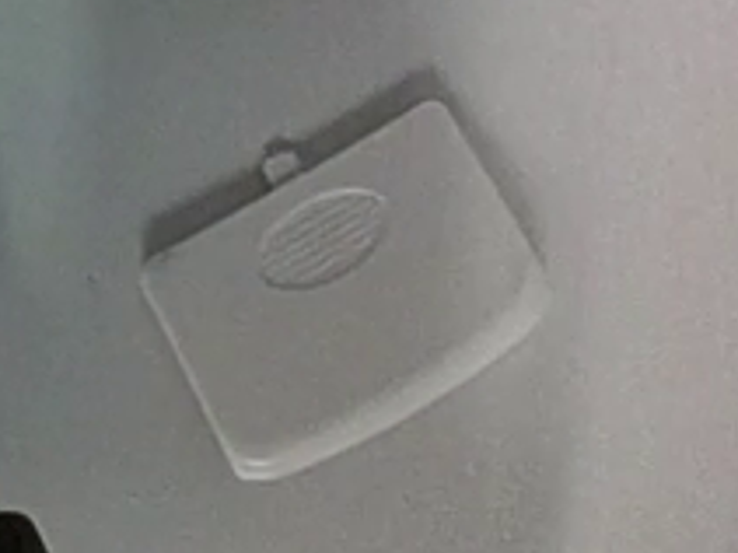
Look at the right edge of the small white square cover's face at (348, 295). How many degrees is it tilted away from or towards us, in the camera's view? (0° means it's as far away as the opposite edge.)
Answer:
6 degrees away from us
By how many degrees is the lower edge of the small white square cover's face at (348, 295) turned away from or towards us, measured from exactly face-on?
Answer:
3 degrees towards us
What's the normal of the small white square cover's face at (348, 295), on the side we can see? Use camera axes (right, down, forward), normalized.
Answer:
[0.12, -0.06, -0.99]
